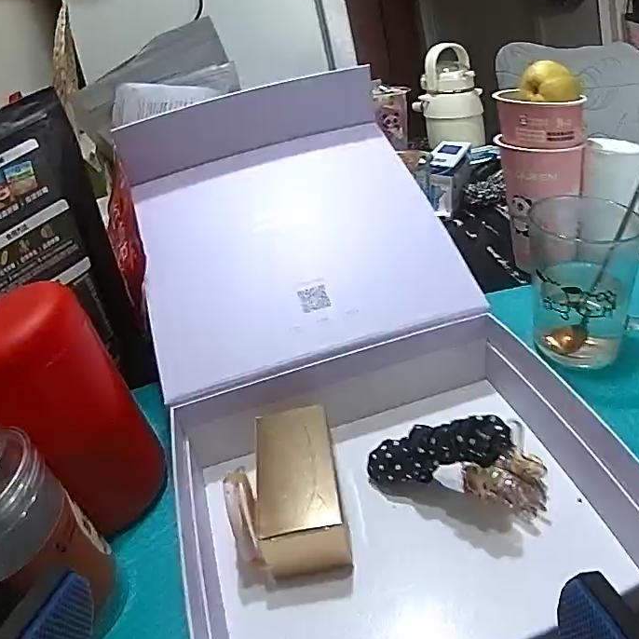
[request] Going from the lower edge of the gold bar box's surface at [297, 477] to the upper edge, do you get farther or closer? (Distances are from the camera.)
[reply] farther
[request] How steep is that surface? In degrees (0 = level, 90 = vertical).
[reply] 1 deg
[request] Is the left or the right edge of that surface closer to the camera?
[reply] the right edge
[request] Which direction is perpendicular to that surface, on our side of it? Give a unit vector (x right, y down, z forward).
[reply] x=-0.19, y=-0.85, z=-0.48
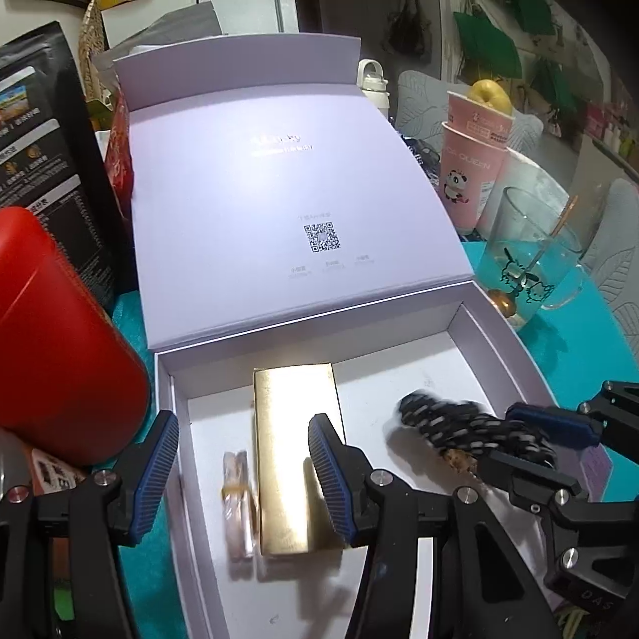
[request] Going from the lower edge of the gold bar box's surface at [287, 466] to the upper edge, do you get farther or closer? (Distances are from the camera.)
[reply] farther
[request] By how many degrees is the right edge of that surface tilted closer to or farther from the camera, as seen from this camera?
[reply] farther from the camera by 1 deg
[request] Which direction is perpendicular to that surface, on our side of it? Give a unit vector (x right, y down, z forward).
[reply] x=0.08, y=-0.65, z=-0.75
